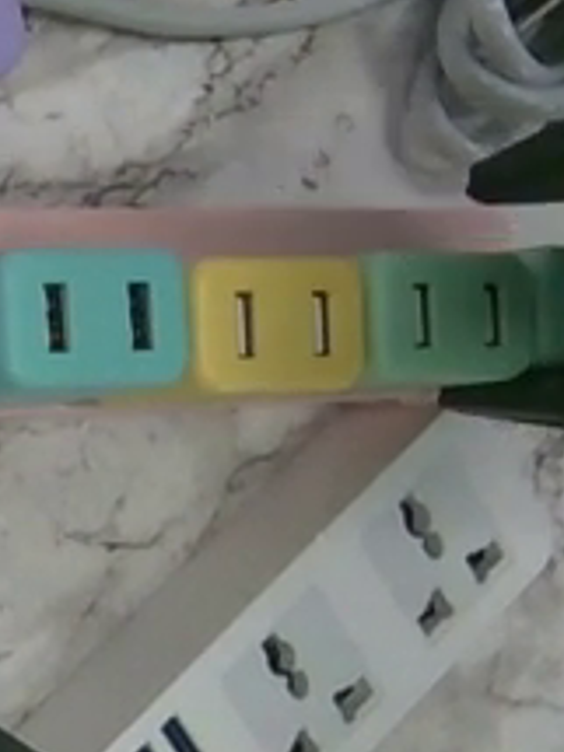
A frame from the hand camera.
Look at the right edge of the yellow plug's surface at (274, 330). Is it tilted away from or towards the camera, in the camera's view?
Away.
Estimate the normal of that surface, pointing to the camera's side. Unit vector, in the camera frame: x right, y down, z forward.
(0.69, -0.08, -0.72)
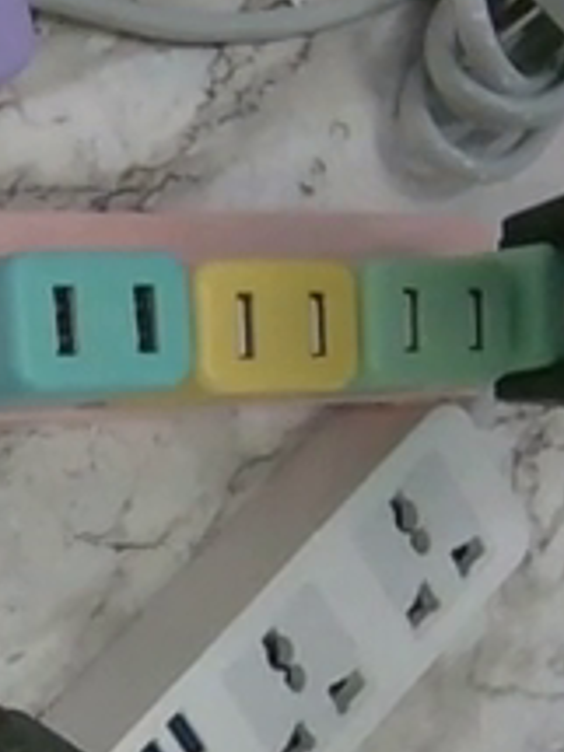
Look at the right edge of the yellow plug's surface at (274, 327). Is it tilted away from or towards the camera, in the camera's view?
Away.
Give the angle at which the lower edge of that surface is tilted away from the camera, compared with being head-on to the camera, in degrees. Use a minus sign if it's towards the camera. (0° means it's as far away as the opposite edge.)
-7
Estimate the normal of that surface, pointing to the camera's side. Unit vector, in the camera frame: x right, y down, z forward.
(0.70, -0.06, -0.71)
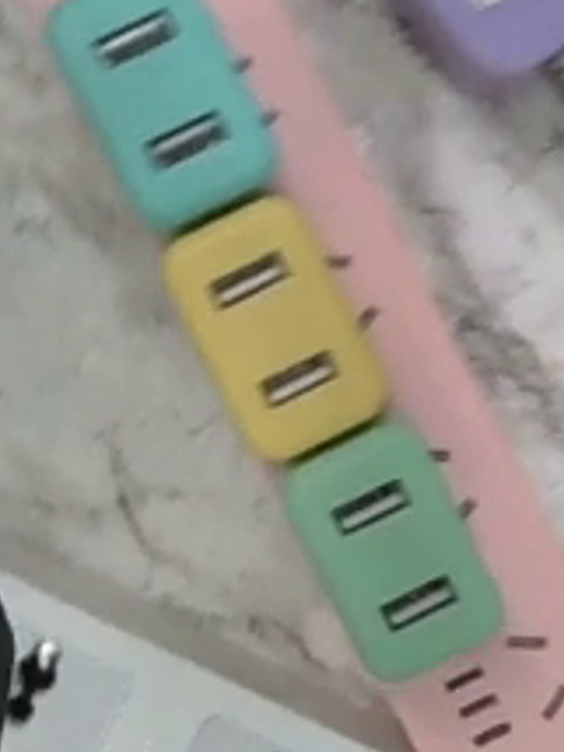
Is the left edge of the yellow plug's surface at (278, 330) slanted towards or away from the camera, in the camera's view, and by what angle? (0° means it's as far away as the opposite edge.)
1 deg away.
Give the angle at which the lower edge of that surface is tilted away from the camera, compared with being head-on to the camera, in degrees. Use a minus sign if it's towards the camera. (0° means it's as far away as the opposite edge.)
1
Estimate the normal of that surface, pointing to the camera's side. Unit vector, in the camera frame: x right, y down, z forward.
(-0.02, 0.04, -1.00)
